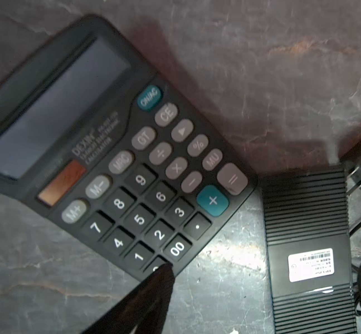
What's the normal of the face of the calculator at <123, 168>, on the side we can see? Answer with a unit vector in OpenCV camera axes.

(-0.19, 0.17, -0.97)

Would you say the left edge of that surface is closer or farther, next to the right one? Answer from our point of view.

farther

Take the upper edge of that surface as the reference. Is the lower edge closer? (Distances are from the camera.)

no

